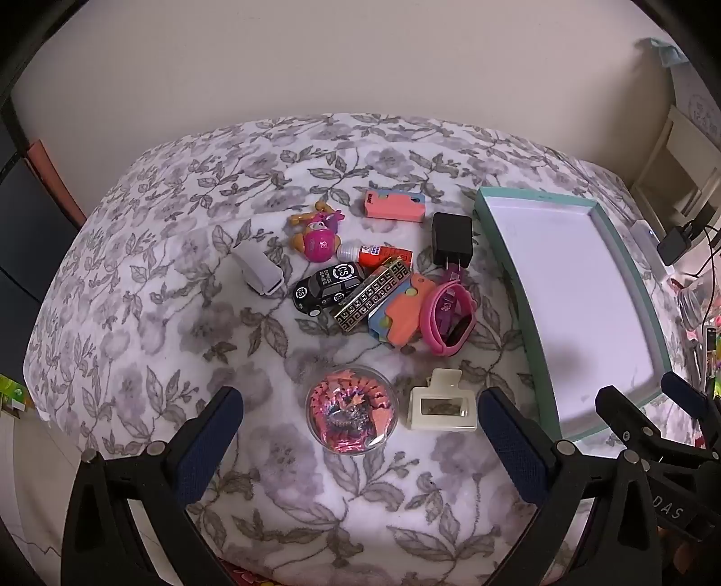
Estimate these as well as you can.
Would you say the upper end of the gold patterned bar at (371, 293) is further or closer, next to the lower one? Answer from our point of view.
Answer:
Further.
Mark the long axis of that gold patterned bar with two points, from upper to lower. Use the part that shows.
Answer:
(404, 260) and (339, 326)
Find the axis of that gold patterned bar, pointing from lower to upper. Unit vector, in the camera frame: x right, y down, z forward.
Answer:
x=0.70, y=-0.70, z=0.13
